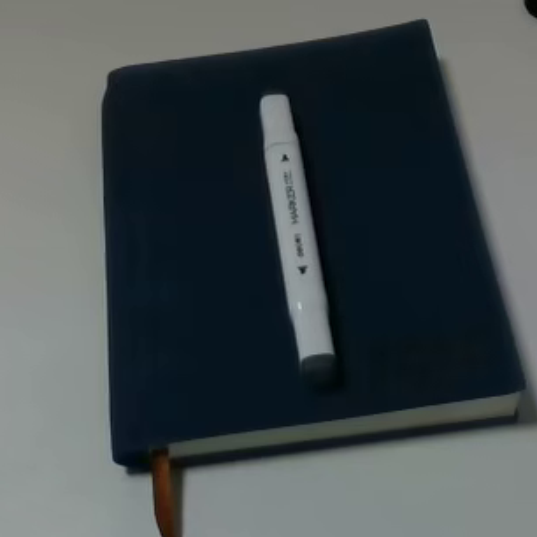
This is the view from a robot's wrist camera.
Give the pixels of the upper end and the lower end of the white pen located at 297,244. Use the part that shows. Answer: 272,94 and 321,386
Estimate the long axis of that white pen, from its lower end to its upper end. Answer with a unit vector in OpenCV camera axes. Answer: x=-0.10, y=-0.73, z=0.67
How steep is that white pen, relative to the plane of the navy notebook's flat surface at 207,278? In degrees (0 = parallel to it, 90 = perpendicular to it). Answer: 1 deg
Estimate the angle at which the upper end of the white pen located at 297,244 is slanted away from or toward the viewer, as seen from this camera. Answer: 44 deg away from the viewer
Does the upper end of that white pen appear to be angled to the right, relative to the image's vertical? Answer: no
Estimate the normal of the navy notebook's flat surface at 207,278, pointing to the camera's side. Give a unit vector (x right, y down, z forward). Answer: x=-0.09, y=-0.65, z=-0.75
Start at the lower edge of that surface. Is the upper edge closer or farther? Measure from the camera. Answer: farther
